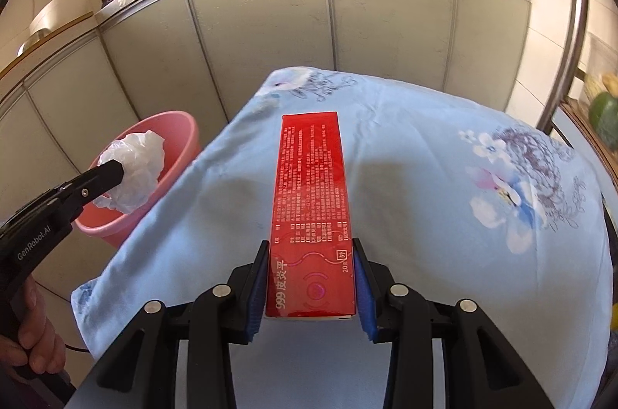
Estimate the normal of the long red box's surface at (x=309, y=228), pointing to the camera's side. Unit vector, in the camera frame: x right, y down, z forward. (-0.12, -0.50, -0.86)
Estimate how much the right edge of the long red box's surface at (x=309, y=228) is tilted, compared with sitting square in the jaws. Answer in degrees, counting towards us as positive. 7
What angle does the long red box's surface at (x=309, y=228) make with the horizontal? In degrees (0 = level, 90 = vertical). 4 degrees
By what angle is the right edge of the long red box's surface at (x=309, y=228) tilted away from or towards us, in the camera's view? 7 degrees towards us
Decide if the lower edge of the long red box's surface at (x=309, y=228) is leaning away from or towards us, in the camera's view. towards us
